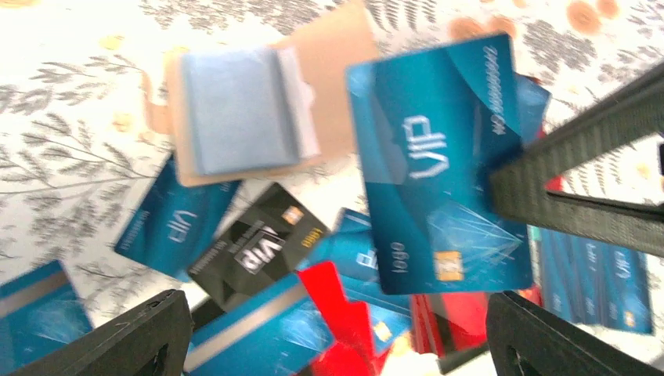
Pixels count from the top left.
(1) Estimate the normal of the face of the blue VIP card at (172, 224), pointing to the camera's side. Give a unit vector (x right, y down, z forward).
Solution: [0.20, -0.23, -0.95]
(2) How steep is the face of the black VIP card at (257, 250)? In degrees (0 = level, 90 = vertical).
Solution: 3°
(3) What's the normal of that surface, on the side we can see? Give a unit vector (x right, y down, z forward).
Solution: [0.16, -0.28, -0.95]
